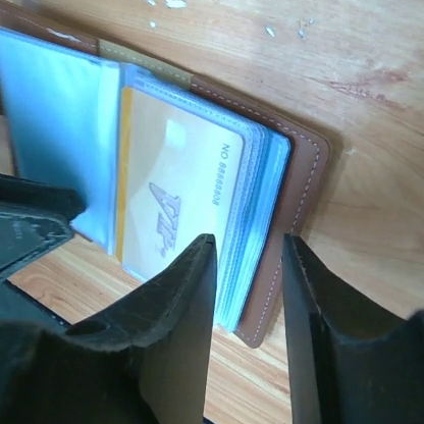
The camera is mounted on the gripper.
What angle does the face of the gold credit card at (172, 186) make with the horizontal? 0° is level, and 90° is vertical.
3°
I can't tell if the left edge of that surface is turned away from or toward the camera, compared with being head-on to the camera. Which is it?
Away
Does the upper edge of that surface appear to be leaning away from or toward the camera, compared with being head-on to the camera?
Toward
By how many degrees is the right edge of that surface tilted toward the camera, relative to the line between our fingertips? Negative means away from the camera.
31
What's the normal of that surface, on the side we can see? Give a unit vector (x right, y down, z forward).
[-0.59, 0.37, -0.72]
